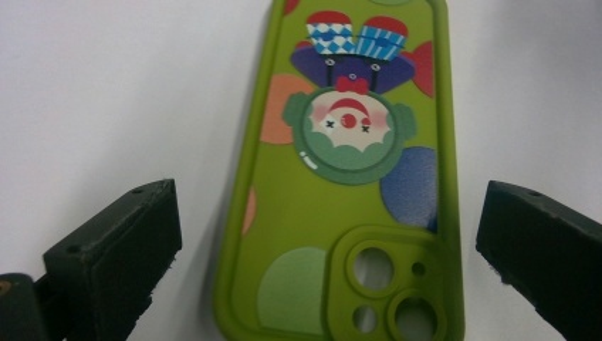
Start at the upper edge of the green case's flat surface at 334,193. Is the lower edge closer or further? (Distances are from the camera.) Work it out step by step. Normal (right, down, forward): x=0.02, y=-0.35, z=-0.94
Result: closer
